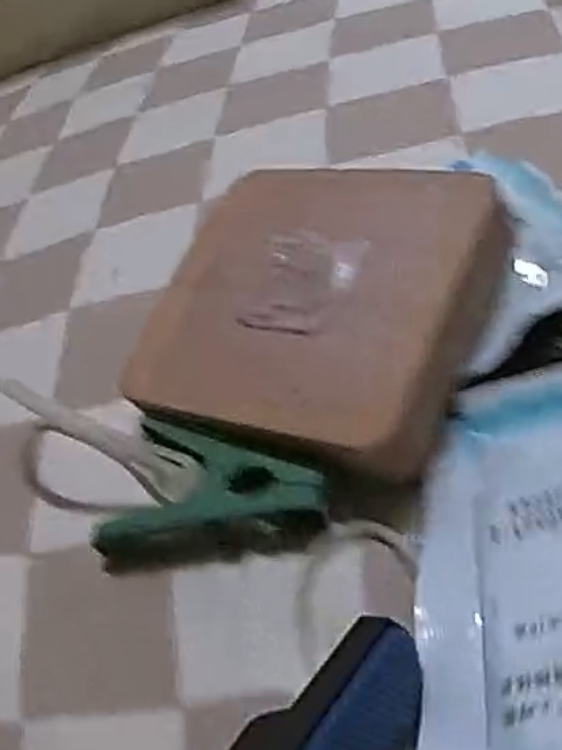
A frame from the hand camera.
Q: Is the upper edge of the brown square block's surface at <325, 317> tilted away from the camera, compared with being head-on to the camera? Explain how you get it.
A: Normal (right, down, forward): x=-0.48, y=-0.52, z=-0.71
Result: Yes
